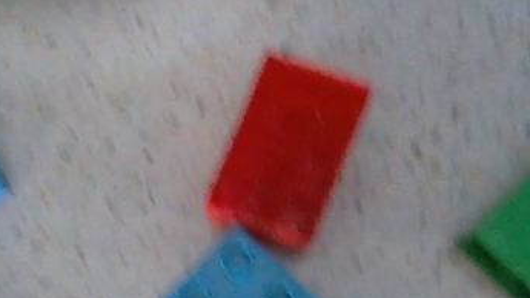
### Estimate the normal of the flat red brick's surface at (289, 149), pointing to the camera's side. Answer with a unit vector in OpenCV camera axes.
x=-0.01, y=-0.35, z=-0.94

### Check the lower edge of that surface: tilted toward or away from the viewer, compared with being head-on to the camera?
toward the viewer

